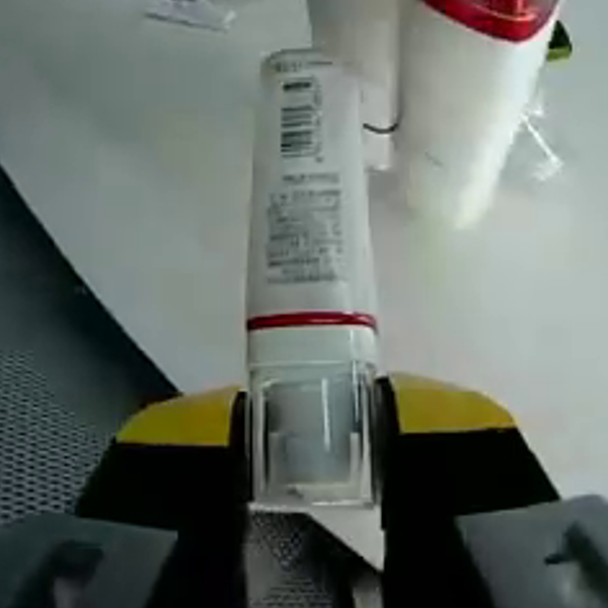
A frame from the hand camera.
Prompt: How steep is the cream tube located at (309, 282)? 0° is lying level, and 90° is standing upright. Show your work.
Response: Ends: lower (311, 509); upper (307, 52)
Axis, upper to lower (right, down, forward): x=0.00, y=0.96, z=-0.27
Up: x=-0.09, y=-0.30, z=-0.95
Result: 2°.

